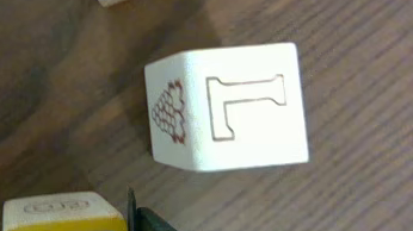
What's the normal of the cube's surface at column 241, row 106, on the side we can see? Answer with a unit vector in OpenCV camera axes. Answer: (0.45, -0.03, -0.89)
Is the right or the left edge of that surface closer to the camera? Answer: Left
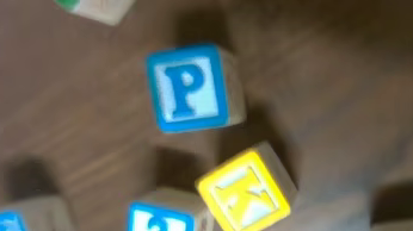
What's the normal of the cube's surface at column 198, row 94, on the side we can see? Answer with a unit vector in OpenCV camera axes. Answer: (-0.35, 0.06, -0.94)
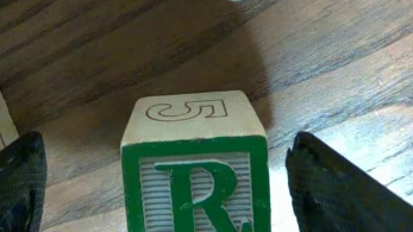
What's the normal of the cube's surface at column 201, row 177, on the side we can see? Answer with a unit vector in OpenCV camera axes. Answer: (0.05, 0.31, -0.95)
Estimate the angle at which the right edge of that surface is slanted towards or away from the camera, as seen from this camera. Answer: 2° away
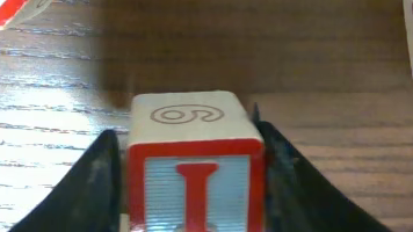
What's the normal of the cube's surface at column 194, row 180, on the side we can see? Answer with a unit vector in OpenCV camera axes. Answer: (0.12, 0.40, -0.91)
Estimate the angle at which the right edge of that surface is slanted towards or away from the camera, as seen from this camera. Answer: 6° away
